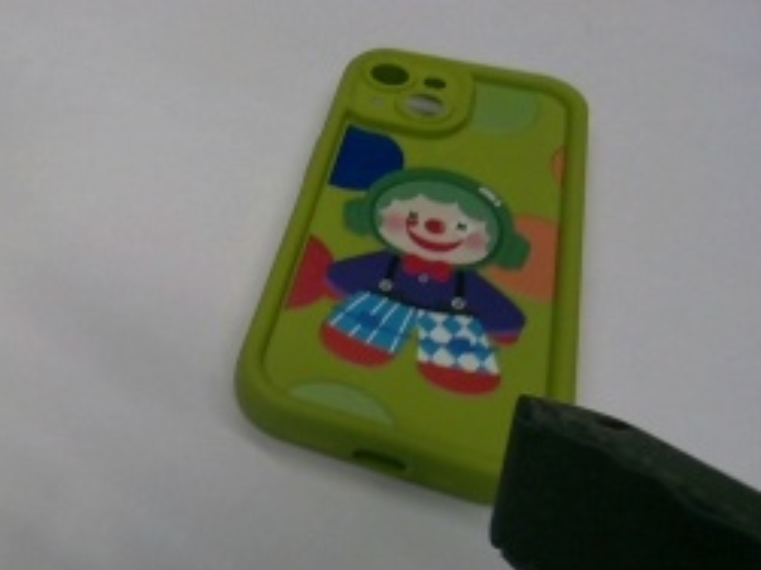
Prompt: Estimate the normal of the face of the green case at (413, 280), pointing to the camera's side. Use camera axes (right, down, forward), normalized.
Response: x=0.26, y=-0.63, z=-0.73

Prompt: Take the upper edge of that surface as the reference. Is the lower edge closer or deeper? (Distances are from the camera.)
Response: closer

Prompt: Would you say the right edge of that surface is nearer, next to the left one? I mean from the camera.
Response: nope

